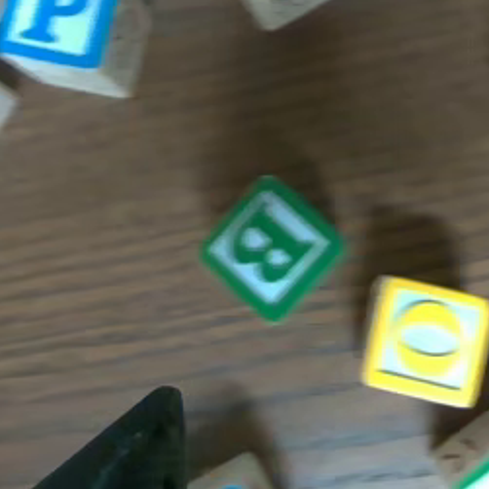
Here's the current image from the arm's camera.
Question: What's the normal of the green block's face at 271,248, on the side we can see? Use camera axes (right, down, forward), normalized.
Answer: [-0.14, -0.05, -0.99]

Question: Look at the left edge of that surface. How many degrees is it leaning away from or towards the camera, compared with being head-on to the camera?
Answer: 6 degrees away from the camera

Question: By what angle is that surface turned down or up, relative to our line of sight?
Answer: 2 degrees up

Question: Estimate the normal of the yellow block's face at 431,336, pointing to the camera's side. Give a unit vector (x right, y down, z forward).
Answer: [-0.13, -0.02, -0.99]

